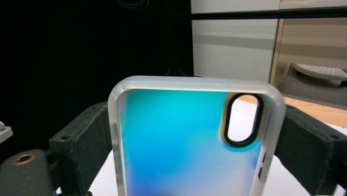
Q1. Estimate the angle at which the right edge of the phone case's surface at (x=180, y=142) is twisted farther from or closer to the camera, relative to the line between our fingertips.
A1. 2 deg farther

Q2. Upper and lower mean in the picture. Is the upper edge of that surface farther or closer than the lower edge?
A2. closer

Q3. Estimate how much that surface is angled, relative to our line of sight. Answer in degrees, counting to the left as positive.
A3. -5

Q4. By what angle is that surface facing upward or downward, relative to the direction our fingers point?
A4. 1 deg down

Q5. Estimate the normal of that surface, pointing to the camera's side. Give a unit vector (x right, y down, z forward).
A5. [0.04, 0.33, -0.94]

